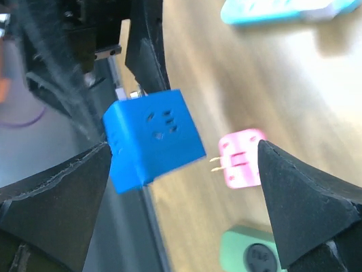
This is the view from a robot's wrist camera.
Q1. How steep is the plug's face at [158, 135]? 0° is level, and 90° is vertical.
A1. 64°

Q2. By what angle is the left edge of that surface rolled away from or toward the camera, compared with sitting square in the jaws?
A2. toward by 32°

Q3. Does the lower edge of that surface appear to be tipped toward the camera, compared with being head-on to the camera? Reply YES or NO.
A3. YES

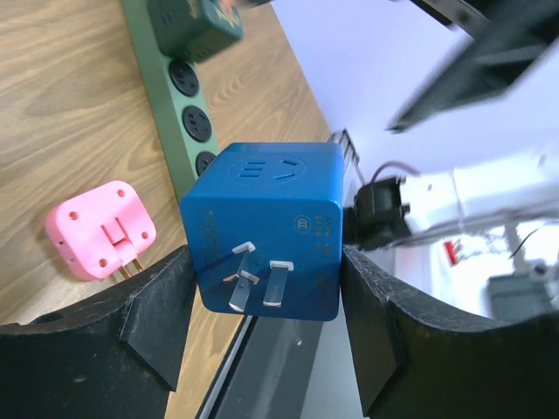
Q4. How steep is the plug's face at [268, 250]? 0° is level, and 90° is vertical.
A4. 78°

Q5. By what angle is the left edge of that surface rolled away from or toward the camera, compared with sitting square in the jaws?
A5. away by 8°

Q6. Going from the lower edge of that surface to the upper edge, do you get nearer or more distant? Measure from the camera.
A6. nearer

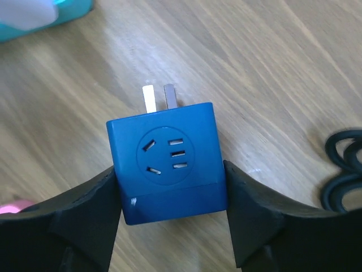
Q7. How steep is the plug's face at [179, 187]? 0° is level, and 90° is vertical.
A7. 5°

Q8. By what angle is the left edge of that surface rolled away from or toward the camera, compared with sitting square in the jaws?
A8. 0°

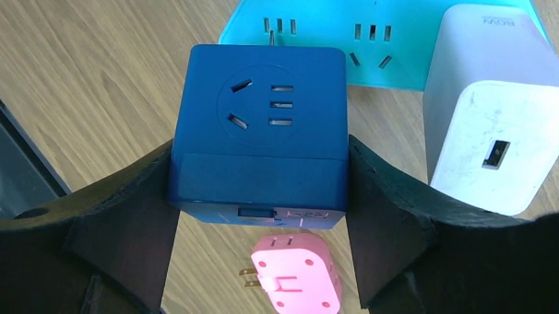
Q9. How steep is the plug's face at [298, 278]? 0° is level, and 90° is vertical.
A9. 0°

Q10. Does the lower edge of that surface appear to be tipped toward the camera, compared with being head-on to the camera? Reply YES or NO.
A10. NO

